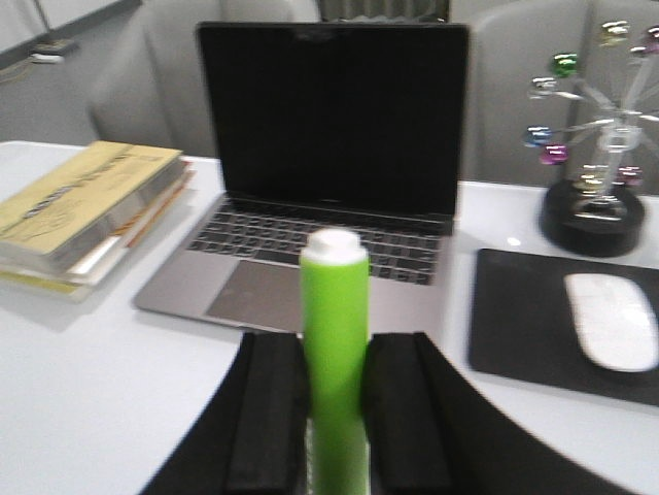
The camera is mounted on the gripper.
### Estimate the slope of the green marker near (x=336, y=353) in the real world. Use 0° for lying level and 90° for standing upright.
69 degrees

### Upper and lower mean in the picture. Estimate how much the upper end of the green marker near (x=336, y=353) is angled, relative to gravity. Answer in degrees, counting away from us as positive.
21

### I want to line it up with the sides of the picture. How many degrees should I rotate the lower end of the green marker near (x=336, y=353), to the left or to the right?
turn it to the left by 1 degree

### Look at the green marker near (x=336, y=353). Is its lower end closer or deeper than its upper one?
deeper

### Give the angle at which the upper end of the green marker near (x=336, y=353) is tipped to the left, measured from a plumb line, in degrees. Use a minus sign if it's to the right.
-5

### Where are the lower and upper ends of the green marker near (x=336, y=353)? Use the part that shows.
(x=338, y=494) and (x=334, y=229)

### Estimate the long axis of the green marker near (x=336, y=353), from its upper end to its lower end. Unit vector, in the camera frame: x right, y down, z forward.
(0.02, 0.94, 0.35)

